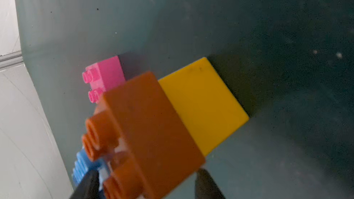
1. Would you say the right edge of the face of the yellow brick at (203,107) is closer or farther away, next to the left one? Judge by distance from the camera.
Farther away
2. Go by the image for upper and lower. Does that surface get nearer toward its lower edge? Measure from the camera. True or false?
True
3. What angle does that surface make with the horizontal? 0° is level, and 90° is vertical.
82 degrees
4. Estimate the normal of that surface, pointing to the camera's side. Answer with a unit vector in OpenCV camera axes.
[0.32, -0.37, -0.87]
